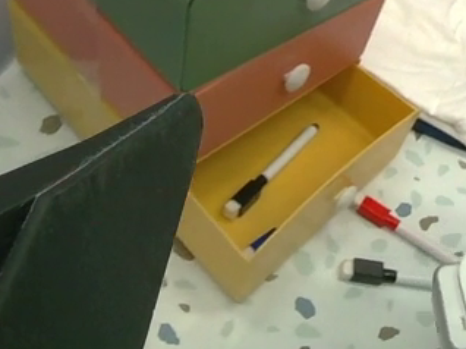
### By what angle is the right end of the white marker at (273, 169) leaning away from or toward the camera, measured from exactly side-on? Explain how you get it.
Ends: right (317, 125); left (226, 216)
Axis, left to right (right, down, forward): [0.61, -0.56, 0.56]
Result: 38 degrees away from the camera

